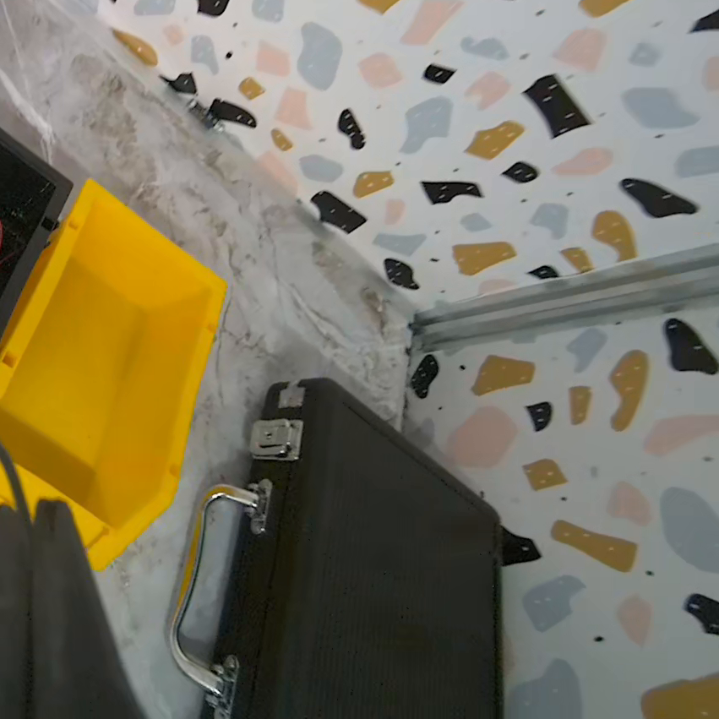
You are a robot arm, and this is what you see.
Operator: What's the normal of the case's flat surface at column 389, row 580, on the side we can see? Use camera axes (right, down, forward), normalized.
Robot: [0.81, -0.22, -0.55]
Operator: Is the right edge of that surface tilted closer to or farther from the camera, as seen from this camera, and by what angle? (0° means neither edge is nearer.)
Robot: 55° farther
